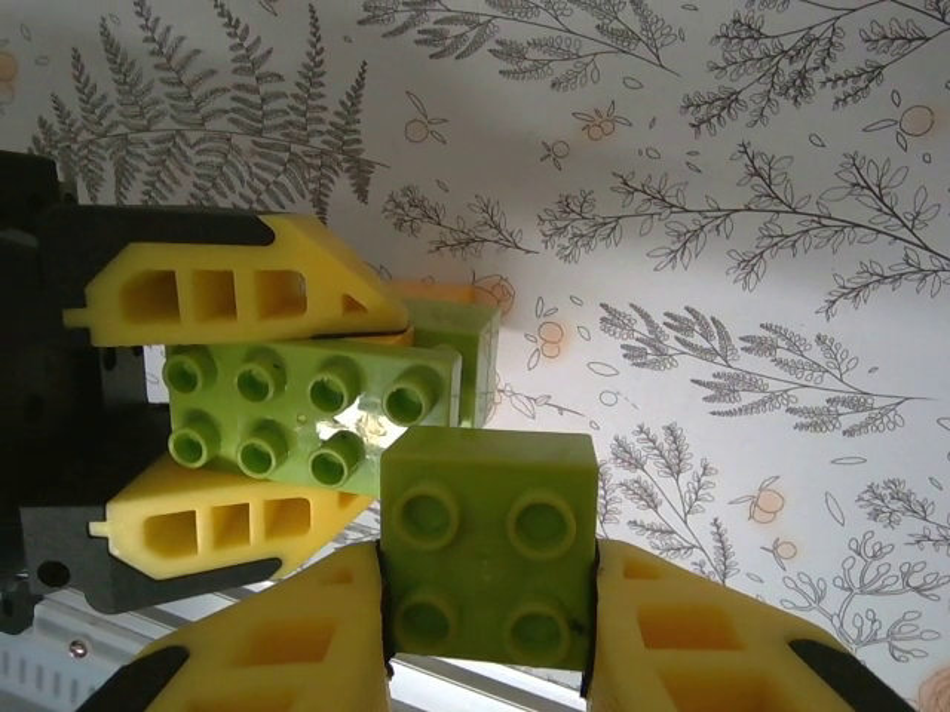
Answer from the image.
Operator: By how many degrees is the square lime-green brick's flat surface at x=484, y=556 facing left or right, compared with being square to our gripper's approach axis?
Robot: Left by 6 degrees
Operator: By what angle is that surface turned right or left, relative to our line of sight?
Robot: Left by 5 degrees
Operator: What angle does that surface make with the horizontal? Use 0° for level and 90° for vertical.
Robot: 14 degrees
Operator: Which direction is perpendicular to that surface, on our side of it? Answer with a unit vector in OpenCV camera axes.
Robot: (-0.10, 0.01, -0.99)
